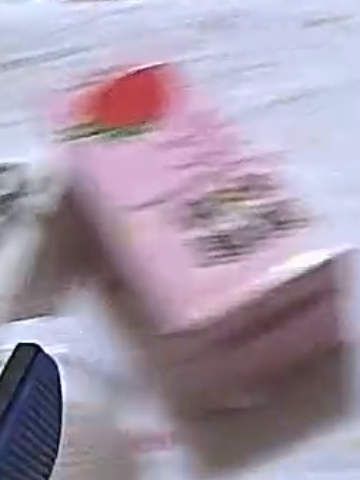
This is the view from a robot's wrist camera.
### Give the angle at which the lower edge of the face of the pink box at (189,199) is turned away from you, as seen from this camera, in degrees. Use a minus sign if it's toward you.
-45

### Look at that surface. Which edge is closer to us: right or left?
the right edge

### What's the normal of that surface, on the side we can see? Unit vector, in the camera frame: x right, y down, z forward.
[-0.21, -0.66, -0.72]

